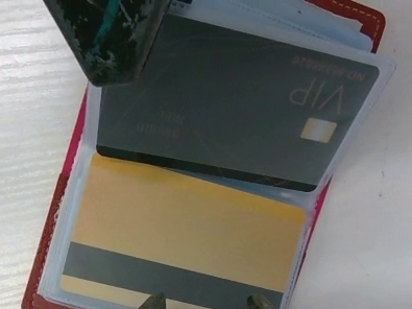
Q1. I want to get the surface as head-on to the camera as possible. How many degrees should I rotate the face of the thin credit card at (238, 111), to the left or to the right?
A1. turn it 7 degrees to the left

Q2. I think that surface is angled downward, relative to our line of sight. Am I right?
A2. yes

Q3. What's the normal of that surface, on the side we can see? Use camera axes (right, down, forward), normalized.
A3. (0.05, 0.56, -0.82)

